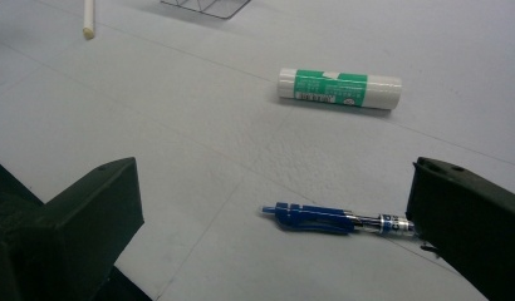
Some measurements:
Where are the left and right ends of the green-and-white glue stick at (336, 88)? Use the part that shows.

(278, 81) and (400, 95)

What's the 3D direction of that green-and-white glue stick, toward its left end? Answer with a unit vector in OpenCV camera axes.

x=-0.96, y=-0.17, z=0.22

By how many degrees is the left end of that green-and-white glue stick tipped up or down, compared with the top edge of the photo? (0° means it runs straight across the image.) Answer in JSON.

{"direction": "up", "degrees": 6}

